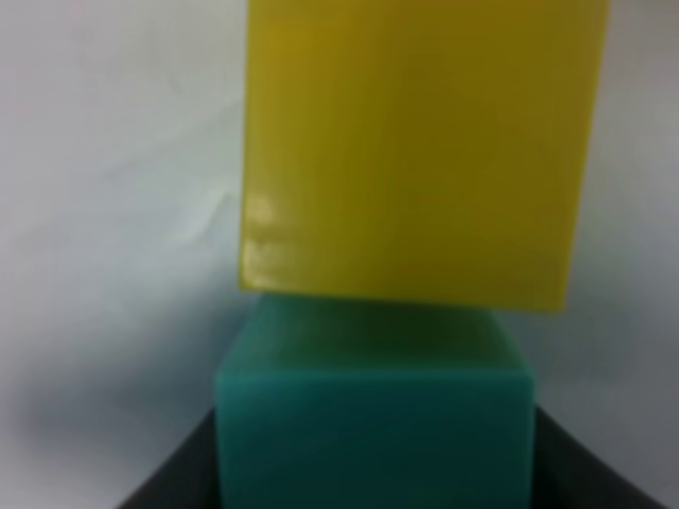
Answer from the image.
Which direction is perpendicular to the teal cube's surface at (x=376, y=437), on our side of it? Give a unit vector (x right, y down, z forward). [-0.01, 0.19, -0.98]
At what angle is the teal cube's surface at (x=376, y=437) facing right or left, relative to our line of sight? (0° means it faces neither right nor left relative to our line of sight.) 3 deg right
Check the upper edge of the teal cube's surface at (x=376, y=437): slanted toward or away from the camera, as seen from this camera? toward the camera
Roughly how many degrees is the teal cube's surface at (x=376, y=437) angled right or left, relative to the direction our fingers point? 1 deg left
